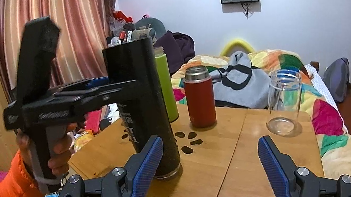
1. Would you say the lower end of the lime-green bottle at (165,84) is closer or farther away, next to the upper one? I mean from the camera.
Farther away
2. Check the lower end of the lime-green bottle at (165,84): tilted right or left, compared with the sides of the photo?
Right
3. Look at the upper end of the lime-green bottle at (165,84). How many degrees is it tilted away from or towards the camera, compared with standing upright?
1 degree towards the camera
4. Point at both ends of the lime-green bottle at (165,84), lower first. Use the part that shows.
(175,121) and (157,46)
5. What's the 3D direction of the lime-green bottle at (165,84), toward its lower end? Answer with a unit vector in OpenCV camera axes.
x=0.21, y=0.89, z=0.39
